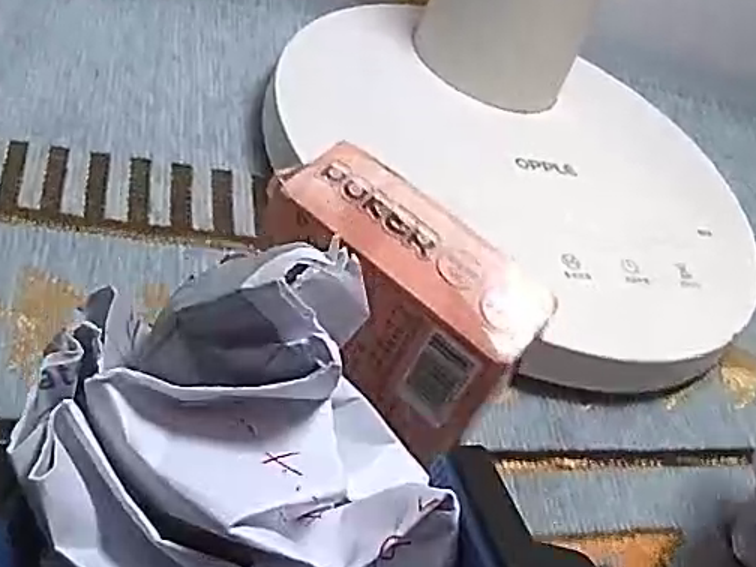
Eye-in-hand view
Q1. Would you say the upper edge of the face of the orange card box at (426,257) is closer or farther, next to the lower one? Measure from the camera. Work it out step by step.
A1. Normal (right, down, forward): x=0.14, y=-0.49, z=-0.86
Result: farther

